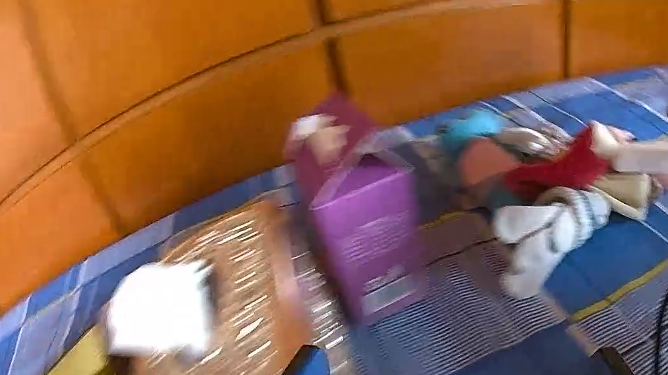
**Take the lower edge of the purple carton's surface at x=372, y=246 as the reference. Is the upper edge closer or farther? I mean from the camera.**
Closer

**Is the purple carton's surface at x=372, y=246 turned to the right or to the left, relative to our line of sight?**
Right

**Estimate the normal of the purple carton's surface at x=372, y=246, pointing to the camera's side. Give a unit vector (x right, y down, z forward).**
(0.32, 0.44, -0.84)

